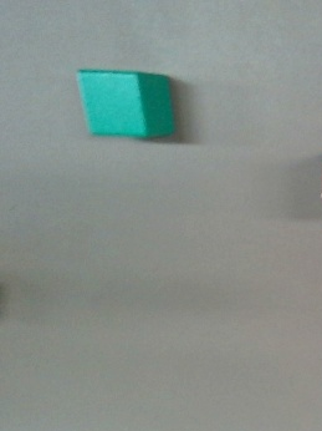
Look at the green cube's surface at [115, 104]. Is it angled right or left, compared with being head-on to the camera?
left
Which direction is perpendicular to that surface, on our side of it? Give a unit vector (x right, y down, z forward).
x=-0.44, y=0.24, z=-0.87
